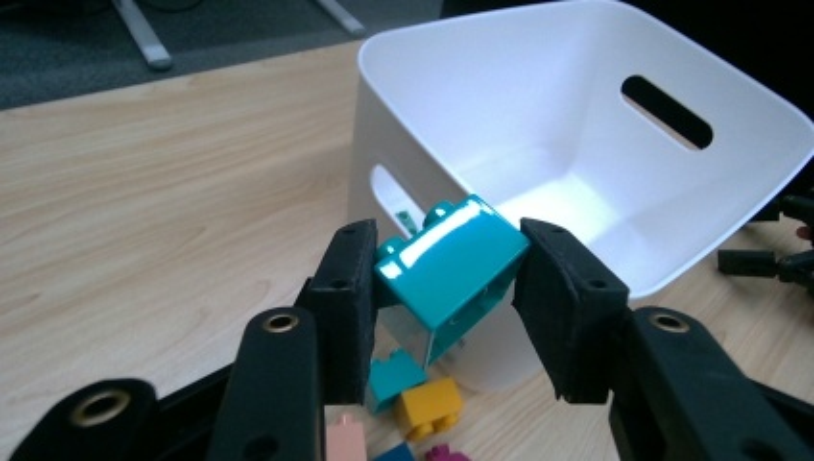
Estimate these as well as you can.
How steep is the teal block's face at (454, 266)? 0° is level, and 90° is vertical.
12 degrees
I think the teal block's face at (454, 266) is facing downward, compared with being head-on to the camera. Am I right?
Nope
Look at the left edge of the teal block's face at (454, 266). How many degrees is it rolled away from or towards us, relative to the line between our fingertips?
3 degrees towards us
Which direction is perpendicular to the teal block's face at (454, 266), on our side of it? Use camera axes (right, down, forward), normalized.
[0.05, -0.49, -0.87]
